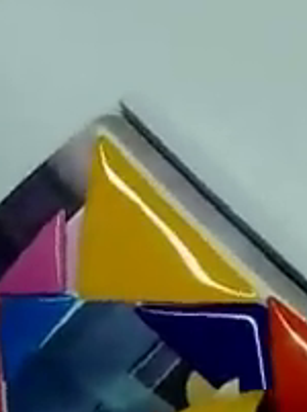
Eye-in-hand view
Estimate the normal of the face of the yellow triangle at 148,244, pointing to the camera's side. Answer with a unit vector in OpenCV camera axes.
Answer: x=0.01, y=-0.49, z=-0.87
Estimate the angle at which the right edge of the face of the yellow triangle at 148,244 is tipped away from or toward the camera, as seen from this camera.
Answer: 0 degrees
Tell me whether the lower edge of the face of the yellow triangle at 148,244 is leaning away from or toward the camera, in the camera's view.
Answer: Toward
